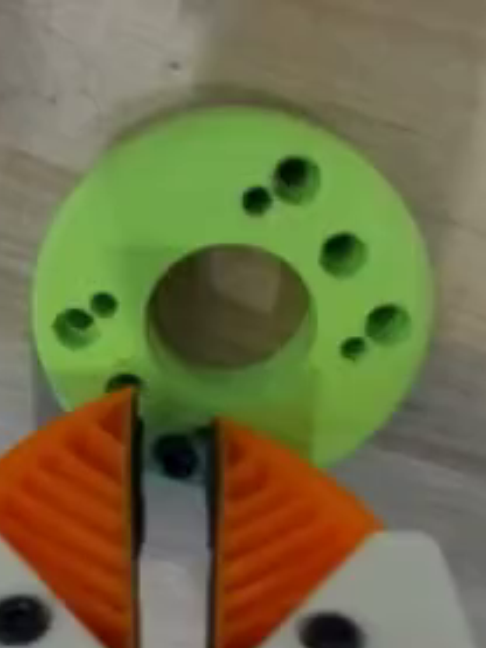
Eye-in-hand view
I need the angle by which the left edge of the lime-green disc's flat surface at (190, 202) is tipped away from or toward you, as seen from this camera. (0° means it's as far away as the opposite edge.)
0 degrees
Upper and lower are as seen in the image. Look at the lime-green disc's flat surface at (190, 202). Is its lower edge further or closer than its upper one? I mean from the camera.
further
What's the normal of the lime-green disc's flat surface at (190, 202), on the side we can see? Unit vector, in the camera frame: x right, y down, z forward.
x=0.06, y=0.32, z=-0.94
